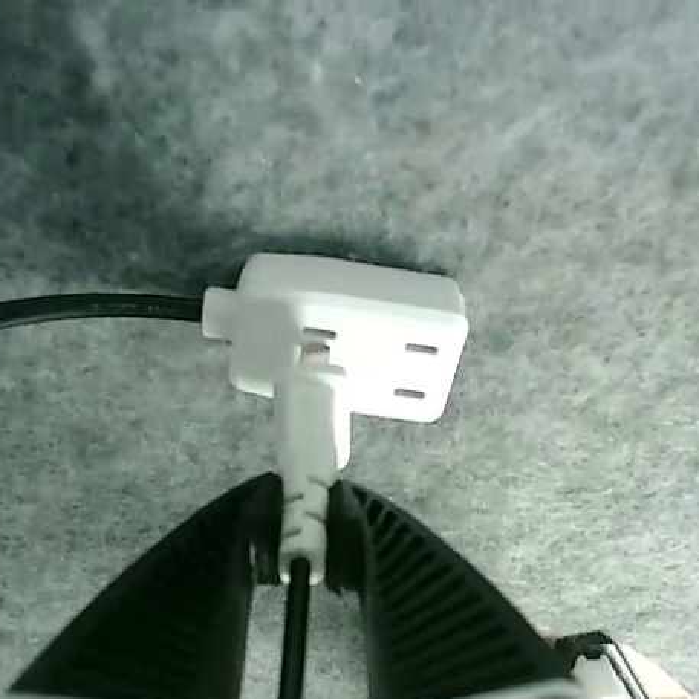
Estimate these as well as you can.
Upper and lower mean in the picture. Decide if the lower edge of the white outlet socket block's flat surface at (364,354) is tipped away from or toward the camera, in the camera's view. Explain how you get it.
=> Normal (right, down, forward): [-0.01, 0.61, -0.79]
Result: away
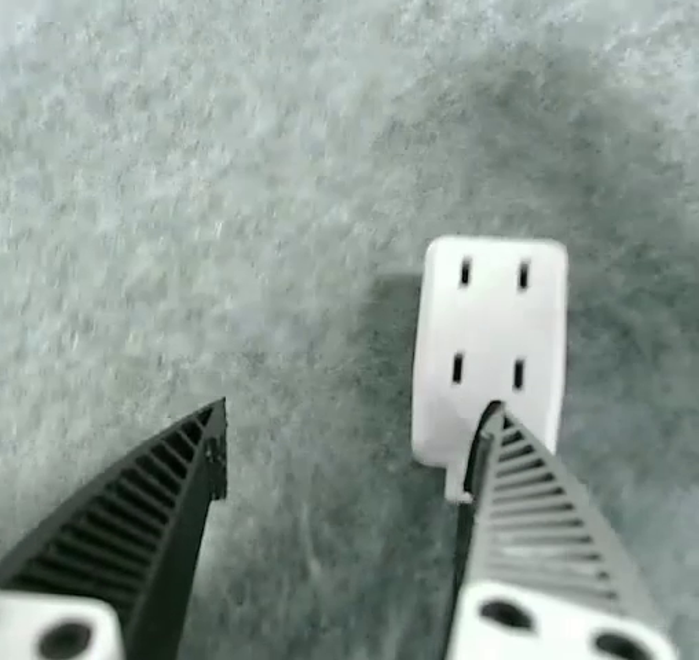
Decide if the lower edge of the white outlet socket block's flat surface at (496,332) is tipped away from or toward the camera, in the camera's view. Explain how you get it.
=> Normal (right, down, forward): [-0.08, -0.32, -0.94]
Result: toward
